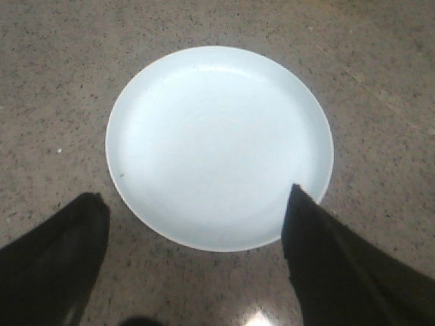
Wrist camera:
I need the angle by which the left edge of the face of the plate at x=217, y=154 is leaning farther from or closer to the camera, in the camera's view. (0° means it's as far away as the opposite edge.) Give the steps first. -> Normal (right, down, forward): x=0.13, y=-0.35, z=-0.93
Result: Closer by 8°
